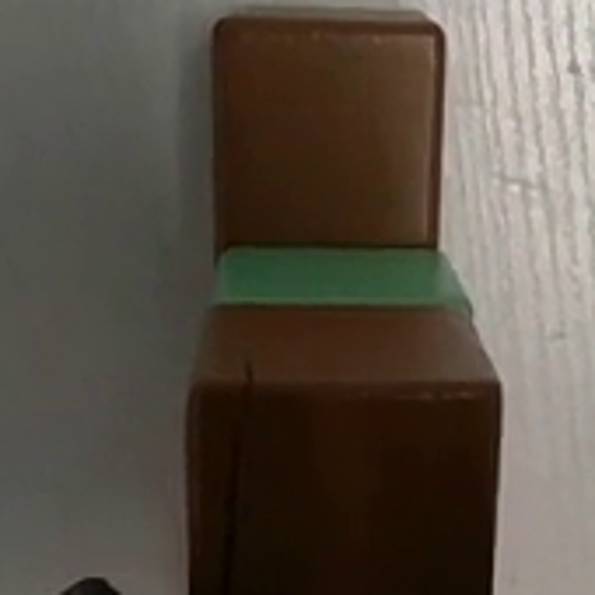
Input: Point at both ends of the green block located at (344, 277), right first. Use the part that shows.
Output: (471, 280) and (215, 274)
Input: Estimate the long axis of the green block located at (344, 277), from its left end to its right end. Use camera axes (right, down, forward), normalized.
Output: [1.00, 0.02, -0.06]
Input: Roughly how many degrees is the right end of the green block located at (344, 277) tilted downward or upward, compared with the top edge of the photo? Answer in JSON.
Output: {"direction": "down", "degrees": 1}
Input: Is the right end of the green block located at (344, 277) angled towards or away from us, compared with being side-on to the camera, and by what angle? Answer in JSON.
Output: {"direction": "towards", "degrees": 2}
